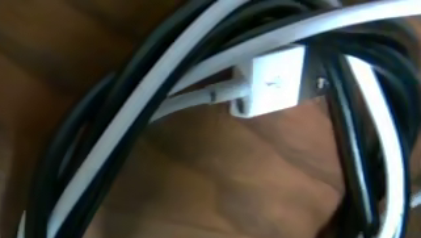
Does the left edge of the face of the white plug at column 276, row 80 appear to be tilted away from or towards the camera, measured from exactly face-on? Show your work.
Normal (right, down, forward): [0.62, 0.31, -0.72]
Result: towards
